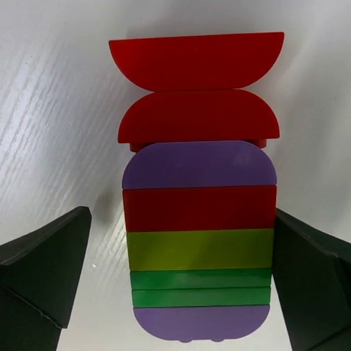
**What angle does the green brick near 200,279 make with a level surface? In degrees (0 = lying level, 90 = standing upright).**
0 deg

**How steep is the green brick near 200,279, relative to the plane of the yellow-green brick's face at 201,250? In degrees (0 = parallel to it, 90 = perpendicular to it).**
0 deg

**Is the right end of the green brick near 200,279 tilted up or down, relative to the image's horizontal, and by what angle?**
up by 1 deg

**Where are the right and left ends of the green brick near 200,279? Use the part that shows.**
272,278 and 130,280

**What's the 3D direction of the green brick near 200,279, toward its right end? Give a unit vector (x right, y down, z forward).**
x=1.00, y=-0.02, z=-0.03

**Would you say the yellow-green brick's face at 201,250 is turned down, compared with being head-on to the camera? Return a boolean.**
true

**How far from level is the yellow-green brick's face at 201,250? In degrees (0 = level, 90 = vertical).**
2 deg

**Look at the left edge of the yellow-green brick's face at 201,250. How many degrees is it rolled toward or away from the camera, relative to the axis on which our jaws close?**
away from the camera by 2 deg

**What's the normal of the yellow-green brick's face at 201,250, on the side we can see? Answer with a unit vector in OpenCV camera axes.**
x=-0.03, y=0.25, z=-0.97

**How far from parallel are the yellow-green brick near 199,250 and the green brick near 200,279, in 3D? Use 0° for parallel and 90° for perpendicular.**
1 deg

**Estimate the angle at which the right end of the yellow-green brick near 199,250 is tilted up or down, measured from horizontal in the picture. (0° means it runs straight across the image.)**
0 deg

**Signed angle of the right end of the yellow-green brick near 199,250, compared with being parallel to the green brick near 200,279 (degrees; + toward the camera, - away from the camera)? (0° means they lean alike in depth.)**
0

